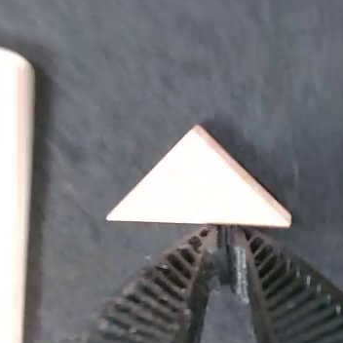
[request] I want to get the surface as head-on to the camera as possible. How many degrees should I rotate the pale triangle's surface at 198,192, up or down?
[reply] turn it up by 29°
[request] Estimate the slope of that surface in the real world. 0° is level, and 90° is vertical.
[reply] 3°
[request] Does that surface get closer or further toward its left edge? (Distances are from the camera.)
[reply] further
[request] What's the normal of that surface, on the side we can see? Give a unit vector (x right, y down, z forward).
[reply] (-0.30, 0.43, -0.86)
